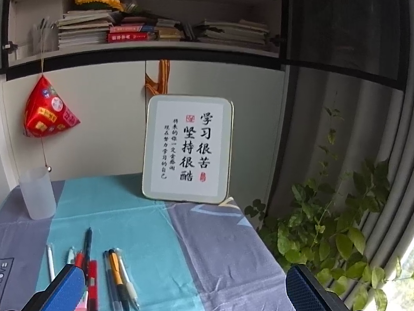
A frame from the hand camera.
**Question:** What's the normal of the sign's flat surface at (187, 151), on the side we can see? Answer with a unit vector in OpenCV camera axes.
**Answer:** x=0.01, y=-0.07, z=-1.00

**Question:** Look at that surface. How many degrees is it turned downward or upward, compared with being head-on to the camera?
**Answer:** up by 5 degrees

